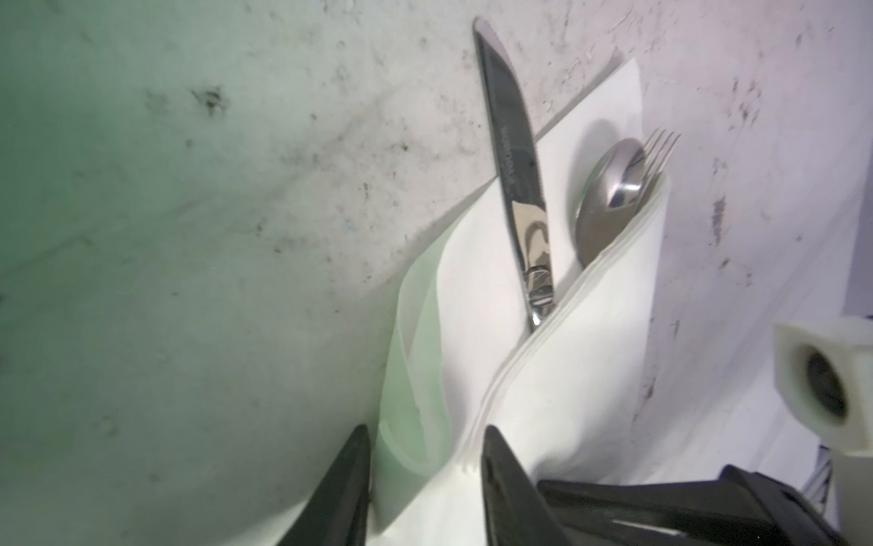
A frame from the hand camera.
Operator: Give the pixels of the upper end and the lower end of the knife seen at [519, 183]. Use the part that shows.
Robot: [485, 15] and [548, 327]
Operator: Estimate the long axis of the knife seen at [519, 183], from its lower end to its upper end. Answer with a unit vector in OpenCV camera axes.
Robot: (-0.27, -0.94, -0.23)
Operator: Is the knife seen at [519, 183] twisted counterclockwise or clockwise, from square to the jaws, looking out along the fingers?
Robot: CCW.
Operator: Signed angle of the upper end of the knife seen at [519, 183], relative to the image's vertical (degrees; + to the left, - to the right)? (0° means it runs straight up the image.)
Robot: 11
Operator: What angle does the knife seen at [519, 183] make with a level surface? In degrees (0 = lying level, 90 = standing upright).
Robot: 3 degrees.
